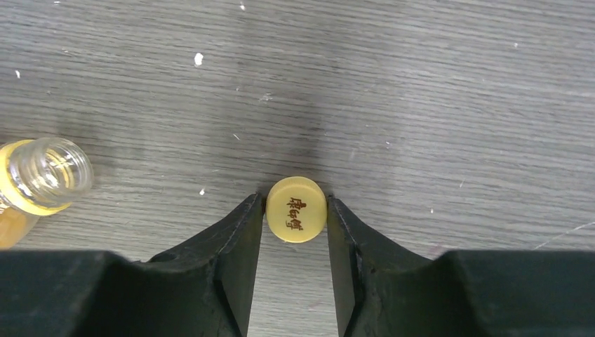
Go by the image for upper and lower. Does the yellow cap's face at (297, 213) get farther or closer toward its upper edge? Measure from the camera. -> closer
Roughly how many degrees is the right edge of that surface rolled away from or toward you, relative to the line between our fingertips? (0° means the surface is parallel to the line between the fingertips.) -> away by 1 deg
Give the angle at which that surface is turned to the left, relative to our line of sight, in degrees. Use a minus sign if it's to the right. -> 0
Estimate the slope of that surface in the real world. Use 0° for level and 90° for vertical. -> 3 deg
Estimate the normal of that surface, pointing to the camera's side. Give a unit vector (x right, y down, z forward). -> x=0.01, y=0.21, z=-0.98
